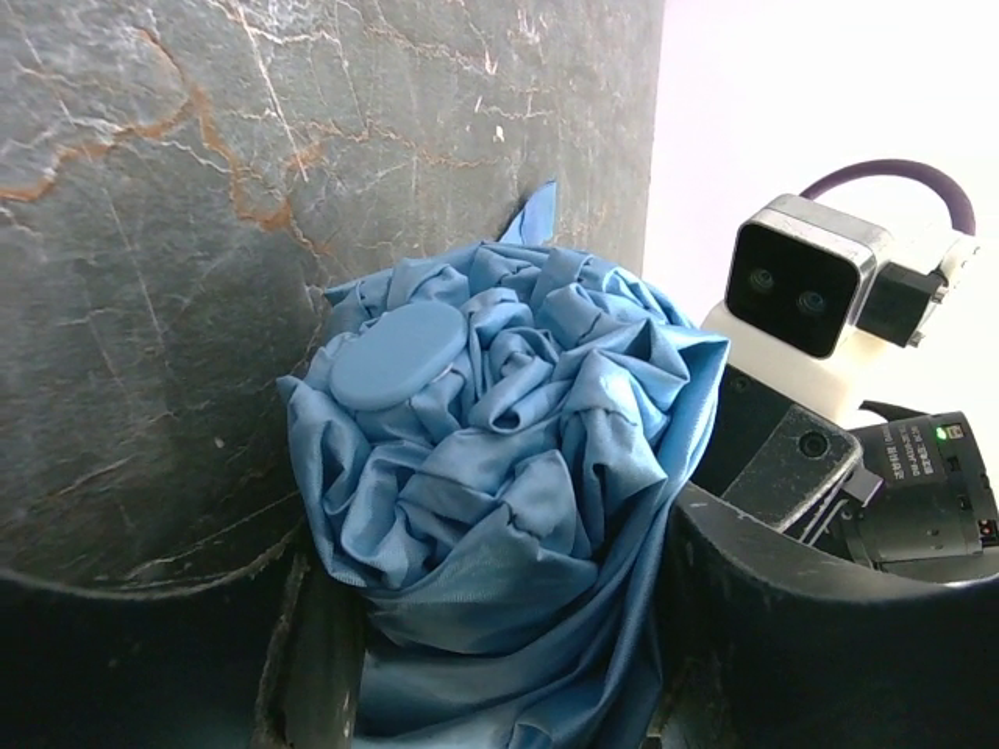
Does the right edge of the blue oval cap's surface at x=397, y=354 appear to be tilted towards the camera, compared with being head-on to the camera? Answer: Yes.
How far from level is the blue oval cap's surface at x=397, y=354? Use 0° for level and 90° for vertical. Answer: 86 degrees.
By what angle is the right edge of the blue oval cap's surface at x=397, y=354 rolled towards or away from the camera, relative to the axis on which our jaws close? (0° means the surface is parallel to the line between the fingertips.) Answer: 5 degrees towards the camera.
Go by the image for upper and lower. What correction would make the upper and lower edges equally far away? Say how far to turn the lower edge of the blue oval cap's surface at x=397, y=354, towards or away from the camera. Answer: Turn it 47 degrees away from the camera.
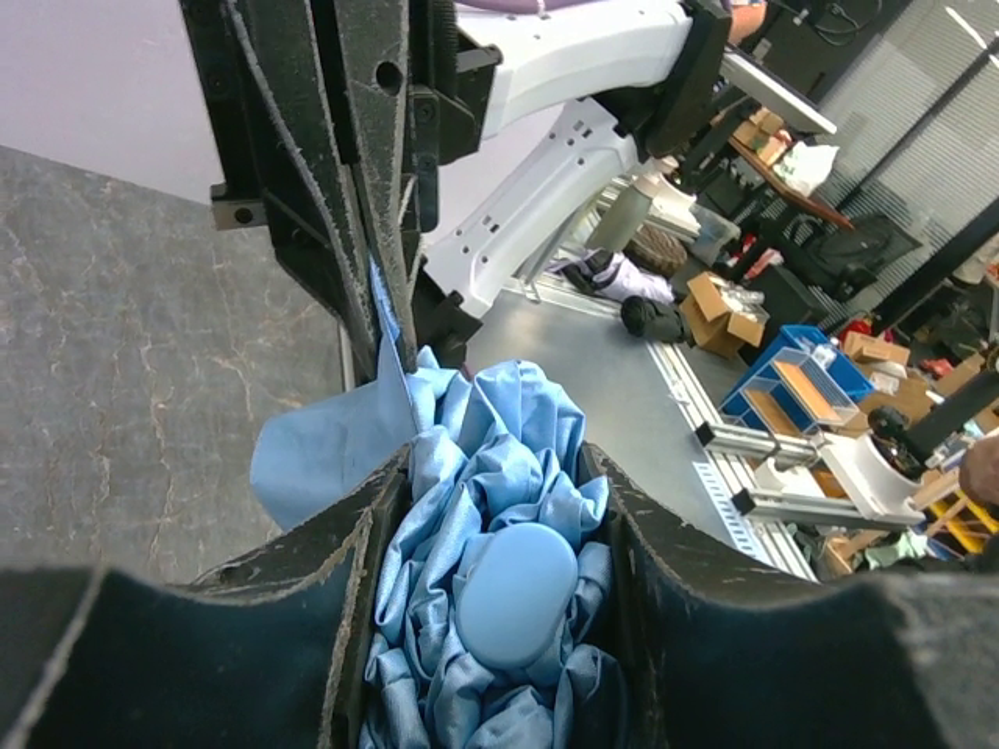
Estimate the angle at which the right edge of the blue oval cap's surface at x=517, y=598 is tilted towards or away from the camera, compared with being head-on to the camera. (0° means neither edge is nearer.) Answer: 3 degrees away from the camera.
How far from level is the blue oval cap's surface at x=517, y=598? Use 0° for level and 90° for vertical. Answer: 32 degrees.
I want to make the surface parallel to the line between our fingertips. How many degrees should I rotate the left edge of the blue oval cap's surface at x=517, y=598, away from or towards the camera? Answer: Turn it 2 degrees away from the camera.
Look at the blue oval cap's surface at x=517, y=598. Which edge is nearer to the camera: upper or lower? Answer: The lower edge.
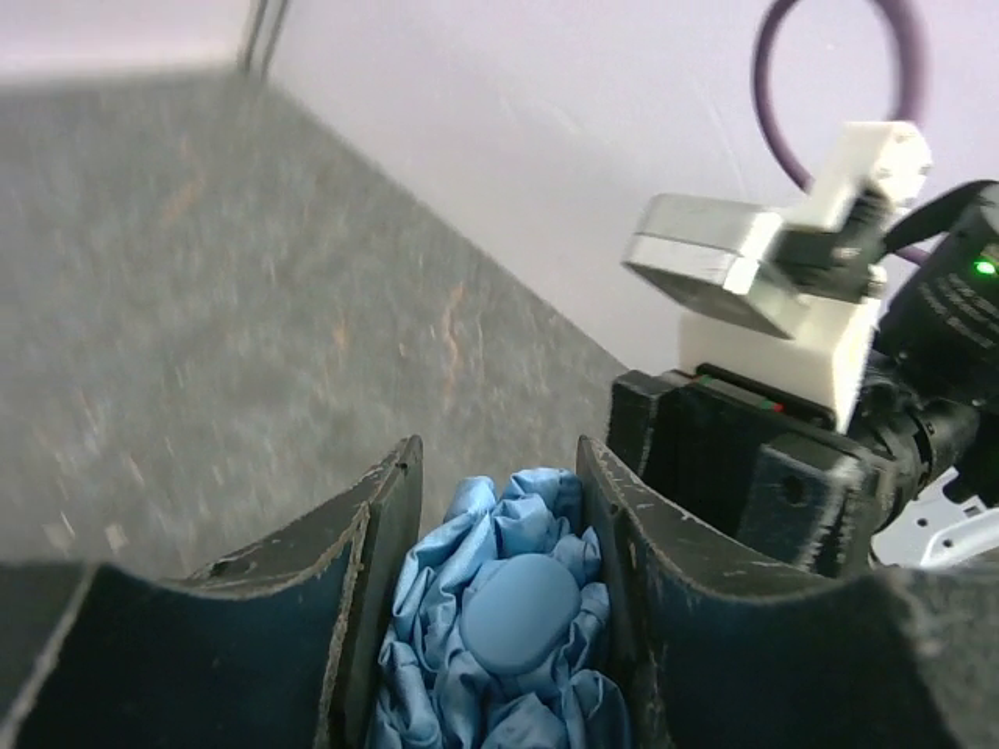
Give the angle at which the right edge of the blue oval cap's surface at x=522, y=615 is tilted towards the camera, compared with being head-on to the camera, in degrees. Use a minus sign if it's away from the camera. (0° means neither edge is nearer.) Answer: -8
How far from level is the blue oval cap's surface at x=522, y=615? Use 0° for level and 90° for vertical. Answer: 26 degrees.
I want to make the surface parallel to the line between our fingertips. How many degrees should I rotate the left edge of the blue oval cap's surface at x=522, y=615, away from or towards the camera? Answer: Turn it 7 degrees away from the camera.
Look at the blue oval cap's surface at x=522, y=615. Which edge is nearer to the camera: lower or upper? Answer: The lower edge.
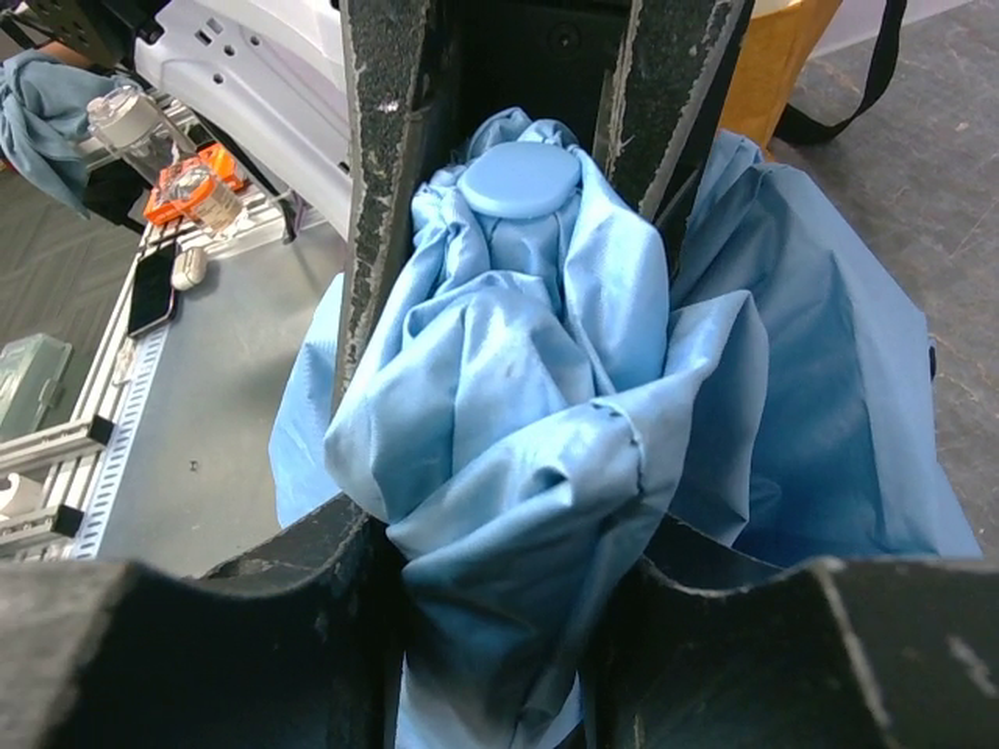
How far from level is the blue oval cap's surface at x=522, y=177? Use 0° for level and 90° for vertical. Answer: 23 degrees.
